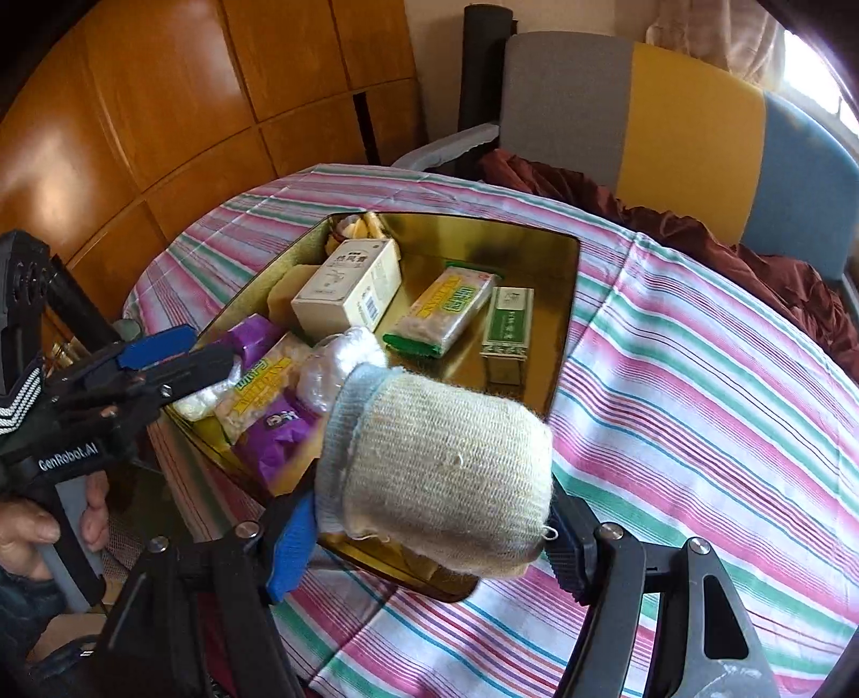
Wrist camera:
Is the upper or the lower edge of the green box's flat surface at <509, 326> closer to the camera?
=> lower
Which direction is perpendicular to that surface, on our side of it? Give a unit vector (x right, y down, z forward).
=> x=-0.22, y=-0.64, z=-0.74
